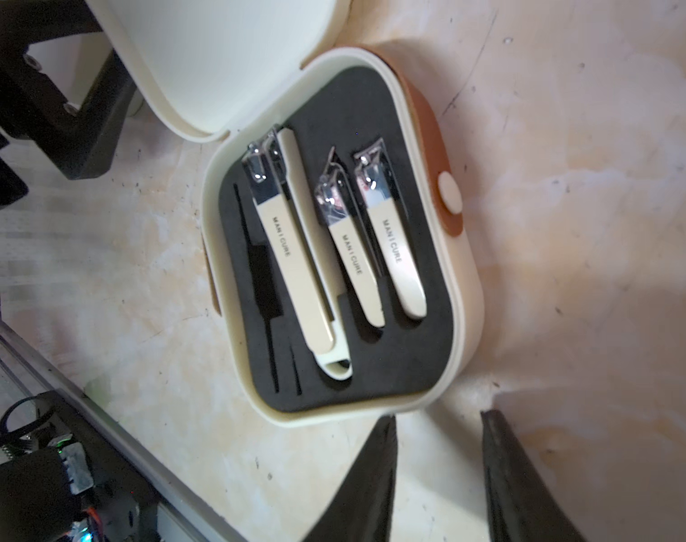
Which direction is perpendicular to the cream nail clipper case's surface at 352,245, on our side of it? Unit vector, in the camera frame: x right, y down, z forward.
[-0.64, 0.11, -0.76]
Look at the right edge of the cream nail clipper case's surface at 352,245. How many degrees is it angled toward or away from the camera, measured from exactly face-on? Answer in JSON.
{"direction": "toward", "degrees": 39}
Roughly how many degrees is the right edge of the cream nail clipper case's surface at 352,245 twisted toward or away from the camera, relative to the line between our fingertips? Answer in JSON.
{"direction": "toward", "degrees": 23}
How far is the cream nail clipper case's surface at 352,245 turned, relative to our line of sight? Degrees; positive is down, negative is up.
3
